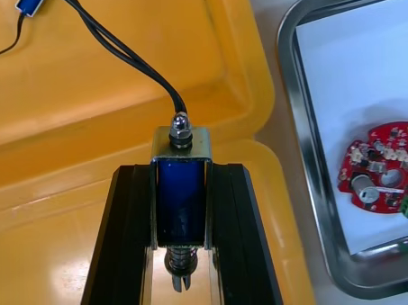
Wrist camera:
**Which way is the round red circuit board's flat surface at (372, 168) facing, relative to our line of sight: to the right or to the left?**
to the right

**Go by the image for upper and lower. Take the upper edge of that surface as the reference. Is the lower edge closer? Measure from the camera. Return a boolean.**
false

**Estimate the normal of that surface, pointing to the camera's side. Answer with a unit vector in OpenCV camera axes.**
(0.08, 0.61, -0.79)

